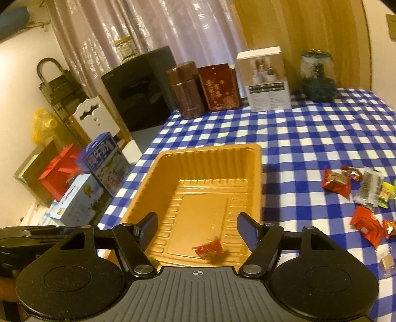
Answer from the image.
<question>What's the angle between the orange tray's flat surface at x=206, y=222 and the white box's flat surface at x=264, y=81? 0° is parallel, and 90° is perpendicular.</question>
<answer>89°.</answer>
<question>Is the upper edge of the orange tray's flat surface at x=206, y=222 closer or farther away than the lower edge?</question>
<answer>Farther away.</answer>
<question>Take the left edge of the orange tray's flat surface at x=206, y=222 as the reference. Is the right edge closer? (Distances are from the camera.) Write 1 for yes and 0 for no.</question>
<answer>1</answer>
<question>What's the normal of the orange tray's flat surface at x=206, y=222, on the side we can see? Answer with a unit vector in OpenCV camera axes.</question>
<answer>[-0.29, -0.76, -0.59]</answer>
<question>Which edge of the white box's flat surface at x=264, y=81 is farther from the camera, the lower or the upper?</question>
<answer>Lower.</answer>
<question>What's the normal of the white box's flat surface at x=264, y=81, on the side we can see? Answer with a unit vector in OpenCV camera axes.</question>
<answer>[-0.34, 0.66, -0.67]</answer>
